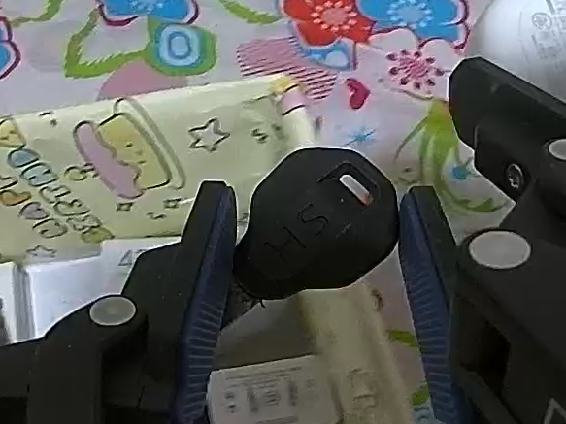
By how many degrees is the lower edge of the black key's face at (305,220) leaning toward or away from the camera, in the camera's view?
toward the camera by 24°
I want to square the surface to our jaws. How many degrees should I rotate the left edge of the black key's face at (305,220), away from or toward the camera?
turn it toward the camera by 15°
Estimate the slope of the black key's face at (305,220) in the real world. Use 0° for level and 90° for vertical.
15°
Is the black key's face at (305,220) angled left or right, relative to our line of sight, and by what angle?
left by 15°
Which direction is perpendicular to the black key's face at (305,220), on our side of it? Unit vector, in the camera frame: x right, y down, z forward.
[-0.28, -0.41, -0.87]
